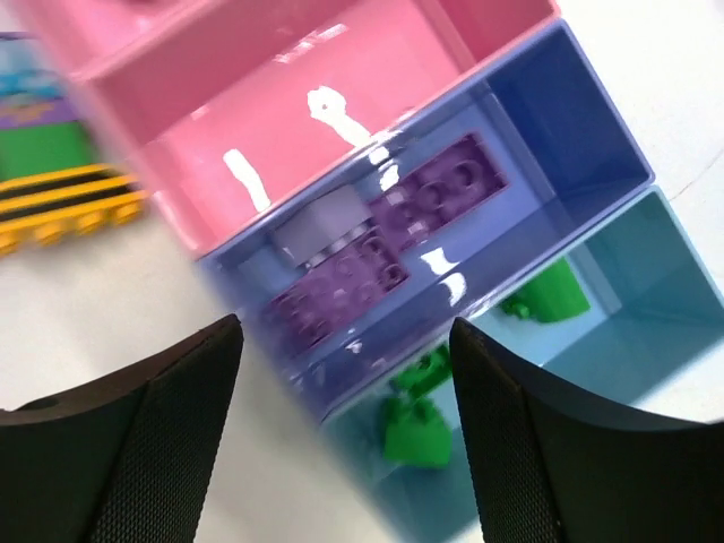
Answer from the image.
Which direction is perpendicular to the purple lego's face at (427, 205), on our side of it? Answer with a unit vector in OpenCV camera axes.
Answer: x=-0.08, y=0.23, z=-0.97
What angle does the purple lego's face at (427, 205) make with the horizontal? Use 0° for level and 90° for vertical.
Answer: 14°
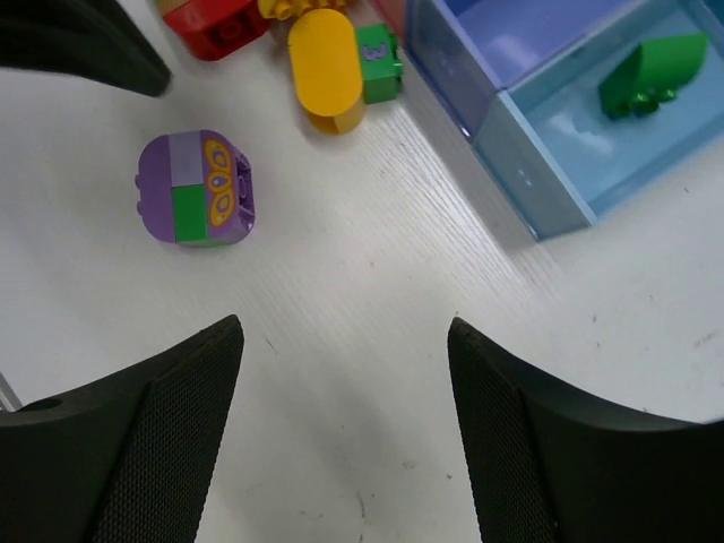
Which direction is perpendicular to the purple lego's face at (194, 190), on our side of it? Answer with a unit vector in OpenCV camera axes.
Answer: x=-0.07, y=-0.04, z=-1.00
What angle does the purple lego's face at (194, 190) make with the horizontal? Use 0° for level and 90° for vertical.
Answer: 0°
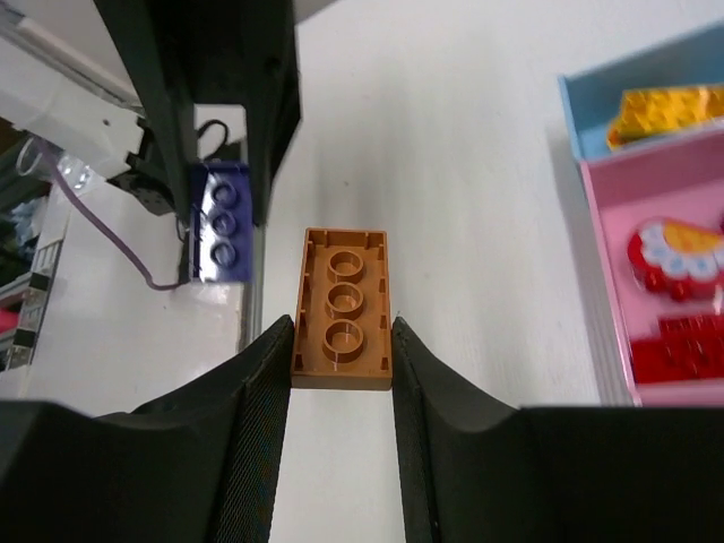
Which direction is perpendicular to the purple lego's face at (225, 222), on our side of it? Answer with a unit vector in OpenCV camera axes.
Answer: x=0.10, y=-0.12, z=-0.99
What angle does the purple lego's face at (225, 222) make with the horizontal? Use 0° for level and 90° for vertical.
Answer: 40°
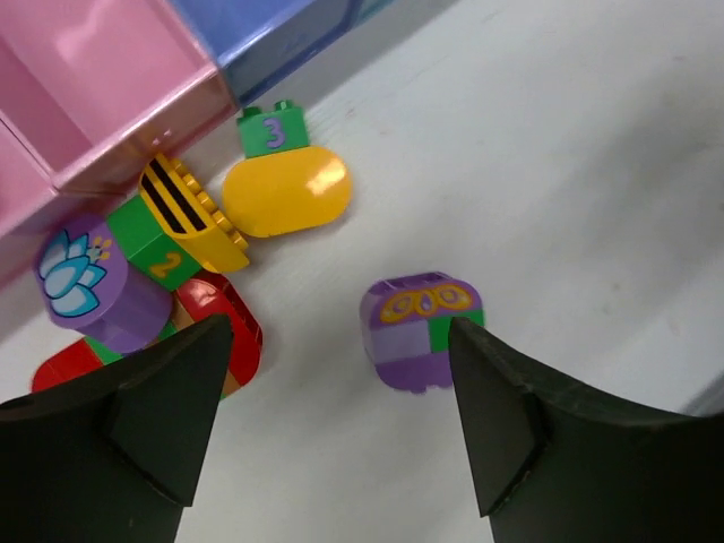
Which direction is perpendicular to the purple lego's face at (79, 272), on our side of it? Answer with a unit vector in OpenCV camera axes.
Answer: x=-0.22, y=-0.46, z=-0.86
